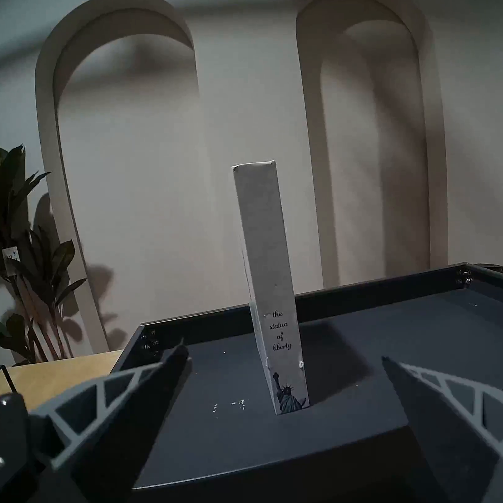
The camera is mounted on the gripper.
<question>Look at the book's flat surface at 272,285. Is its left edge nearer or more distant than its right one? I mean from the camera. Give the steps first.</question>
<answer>Normal (right, down, forward): (0.09, 0.16, -0.98)
Result: nearer</answer>
